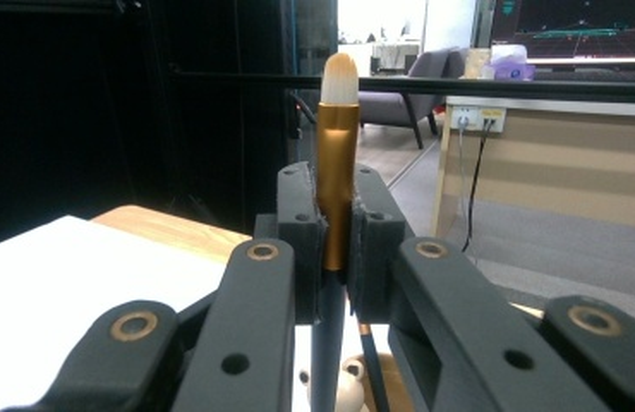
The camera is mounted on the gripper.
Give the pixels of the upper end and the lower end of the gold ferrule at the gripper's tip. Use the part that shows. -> <336, 103> and <337, 270>
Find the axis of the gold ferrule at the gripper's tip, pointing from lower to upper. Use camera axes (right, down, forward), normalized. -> (-0.01, -0.99, -0.13)
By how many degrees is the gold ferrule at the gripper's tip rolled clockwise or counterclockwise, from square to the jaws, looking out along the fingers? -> 1° counterclockwise
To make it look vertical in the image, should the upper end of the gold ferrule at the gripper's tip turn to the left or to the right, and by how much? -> 0°
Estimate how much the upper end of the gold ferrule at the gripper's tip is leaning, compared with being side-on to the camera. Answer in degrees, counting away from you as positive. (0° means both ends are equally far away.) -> -5
